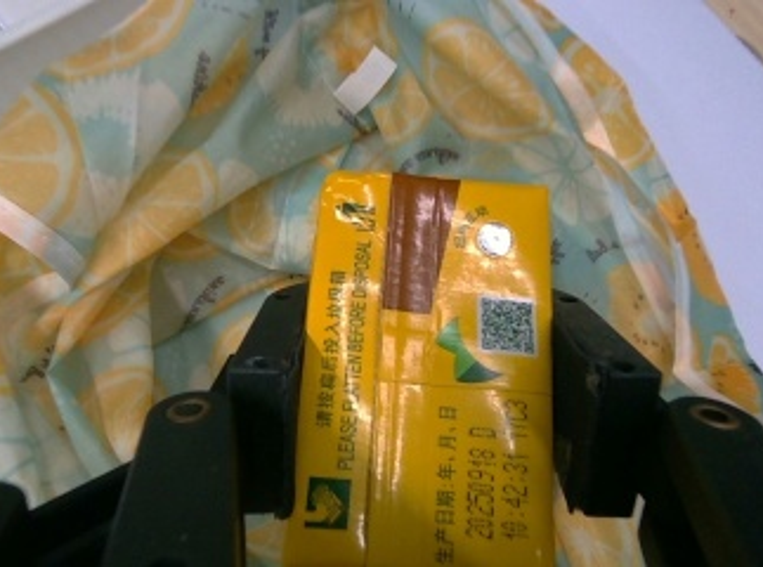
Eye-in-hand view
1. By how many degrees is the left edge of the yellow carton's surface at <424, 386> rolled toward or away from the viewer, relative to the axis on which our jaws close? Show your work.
Normal (right, down, forward): (0.02, -0.36, -0.93)
Line between the fingertips: (1.00, 0.01, 0.03)
Result: 0°
